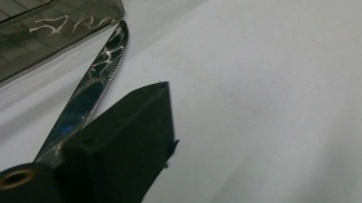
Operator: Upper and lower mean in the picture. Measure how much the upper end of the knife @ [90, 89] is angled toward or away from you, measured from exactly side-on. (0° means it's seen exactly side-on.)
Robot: 34° away.
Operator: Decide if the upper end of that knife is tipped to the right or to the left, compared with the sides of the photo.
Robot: Right.
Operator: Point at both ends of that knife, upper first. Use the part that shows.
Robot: [130, 25] and [42, 164]
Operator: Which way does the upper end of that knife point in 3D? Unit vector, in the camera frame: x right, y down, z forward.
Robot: [0.23, -0.78, 0.58]
